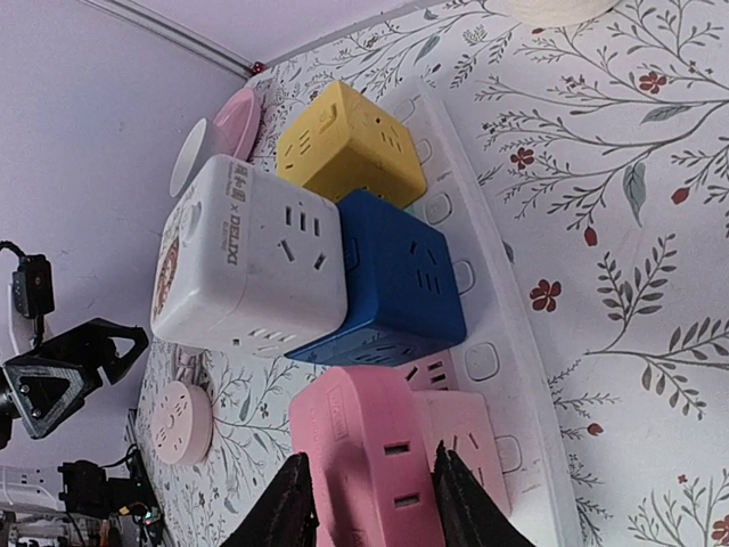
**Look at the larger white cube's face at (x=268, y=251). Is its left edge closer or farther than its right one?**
closer

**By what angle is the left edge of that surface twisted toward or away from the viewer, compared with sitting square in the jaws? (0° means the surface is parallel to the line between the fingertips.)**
45° toward the viewer

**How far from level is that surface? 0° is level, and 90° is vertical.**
88°

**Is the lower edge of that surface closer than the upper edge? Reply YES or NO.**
YES

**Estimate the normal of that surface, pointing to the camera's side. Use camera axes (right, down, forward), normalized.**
x=0.69, y=-0.38, z=-0.62

